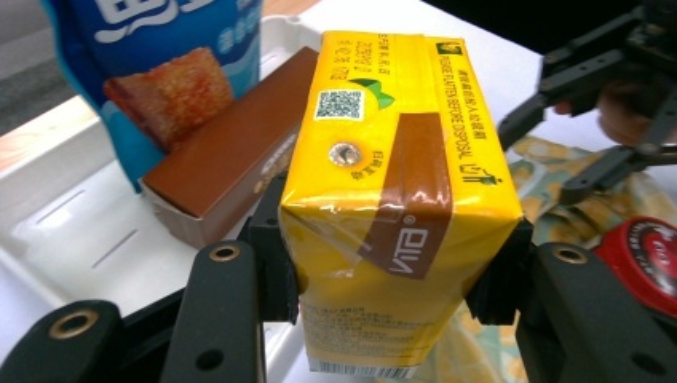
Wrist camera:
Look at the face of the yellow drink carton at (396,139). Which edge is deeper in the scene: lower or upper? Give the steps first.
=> Normal (right, down, forward): [0.06, -0.60, -0.80]
Result: the upper edge
